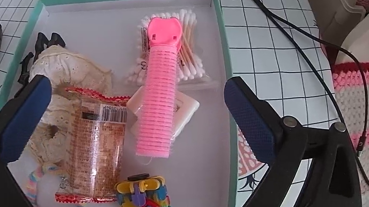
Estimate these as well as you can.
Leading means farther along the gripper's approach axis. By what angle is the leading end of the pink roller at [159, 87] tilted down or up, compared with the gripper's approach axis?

up by 39 degrees

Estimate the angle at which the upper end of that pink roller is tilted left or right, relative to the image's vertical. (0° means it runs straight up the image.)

right by 7 degrees

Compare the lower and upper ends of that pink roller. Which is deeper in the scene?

upper

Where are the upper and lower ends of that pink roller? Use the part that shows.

[166, 17] and [150, 156]

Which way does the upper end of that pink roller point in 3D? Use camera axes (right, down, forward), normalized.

[0.06, -0.97, 0.22]

